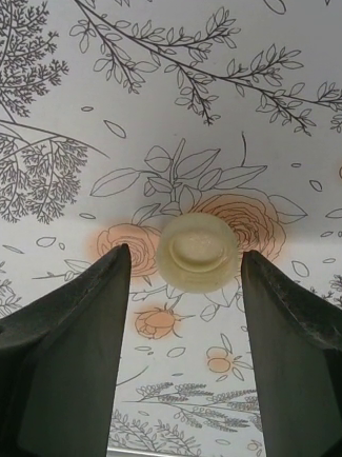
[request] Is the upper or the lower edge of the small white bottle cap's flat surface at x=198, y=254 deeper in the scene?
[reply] lower
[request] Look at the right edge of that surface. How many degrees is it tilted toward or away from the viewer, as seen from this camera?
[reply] toward by 4°
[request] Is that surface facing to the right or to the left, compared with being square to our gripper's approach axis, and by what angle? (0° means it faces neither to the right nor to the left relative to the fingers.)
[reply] left by 5°
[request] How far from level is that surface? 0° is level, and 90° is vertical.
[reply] 12°
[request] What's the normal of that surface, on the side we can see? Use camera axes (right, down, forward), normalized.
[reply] x=-0.12, y=0.35, z=-0.93
